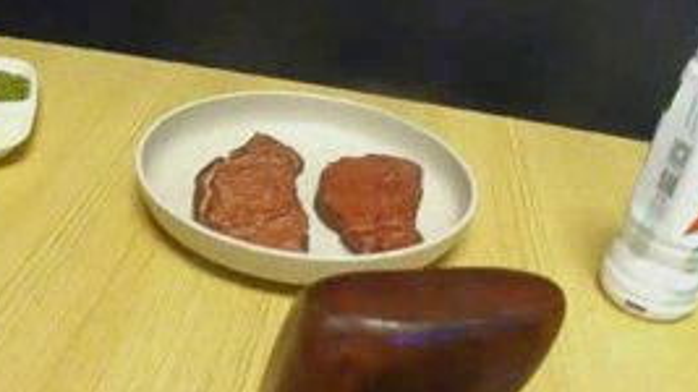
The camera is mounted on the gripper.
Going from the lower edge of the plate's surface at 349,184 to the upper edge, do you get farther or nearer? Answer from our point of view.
farther
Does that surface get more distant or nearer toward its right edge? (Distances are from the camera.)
more distant
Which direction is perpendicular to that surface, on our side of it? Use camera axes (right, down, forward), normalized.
(0.14, -0.84, -0.52)
